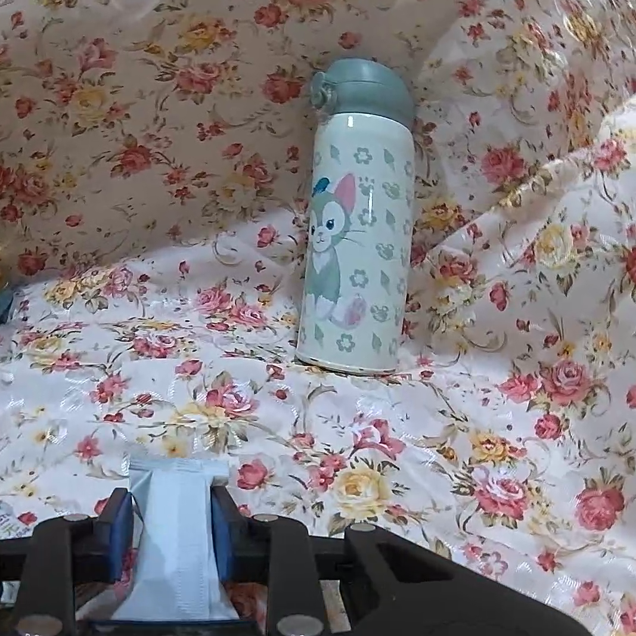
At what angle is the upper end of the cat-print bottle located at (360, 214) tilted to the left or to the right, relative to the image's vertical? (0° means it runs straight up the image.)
Right by 5°
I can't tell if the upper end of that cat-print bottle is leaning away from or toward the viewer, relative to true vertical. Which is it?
Away
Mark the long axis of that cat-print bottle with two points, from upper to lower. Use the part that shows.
(365, 59) and (339, 370)
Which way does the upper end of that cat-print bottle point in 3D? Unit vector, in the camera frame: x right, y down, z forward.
x=0.15, y=-0.99, z=-0.07
